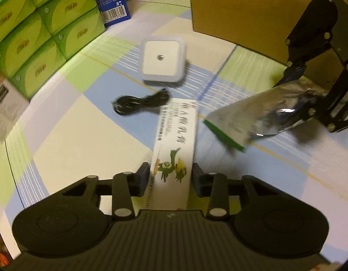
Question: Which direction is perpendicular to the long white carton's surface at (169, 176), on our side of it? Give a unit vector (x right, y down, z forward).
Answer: [-0.06, -0.33, -0.94]

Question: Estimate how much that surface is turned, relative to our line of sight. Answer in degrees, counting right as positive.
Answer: -5

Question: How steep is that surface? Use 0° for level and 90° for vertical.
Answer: 5°.

